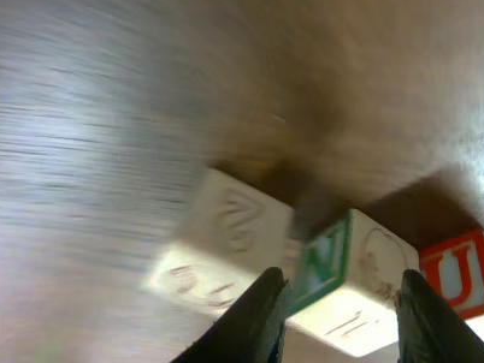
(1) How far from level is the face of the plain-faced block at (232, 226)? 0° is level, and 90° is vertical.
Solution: 86 deg
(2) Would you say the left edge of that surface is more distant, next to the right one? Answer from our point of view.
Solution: no
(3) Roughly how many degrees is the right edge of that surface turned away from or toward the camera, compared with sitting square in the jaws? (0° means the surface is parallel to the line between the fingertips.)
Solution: 29 deg away from the camera
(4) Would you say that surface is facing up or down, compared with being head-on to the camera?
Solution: up
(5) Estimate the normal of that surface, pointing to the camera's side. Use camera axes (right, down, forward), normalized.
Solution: [0.32, -0.57, -0.76]
